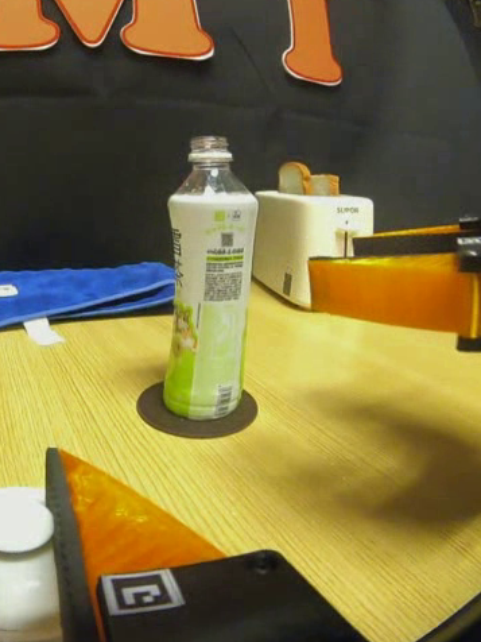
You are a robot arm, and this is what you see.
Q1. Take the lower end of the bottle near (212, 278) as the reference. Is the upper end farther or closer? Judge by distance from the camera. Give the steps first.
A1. Ends: upper (208, 136); lower (198, 419)
Axis, lower to upper (right, down, forward): [0.08, -0.94, -0.35]
Result: Closer.

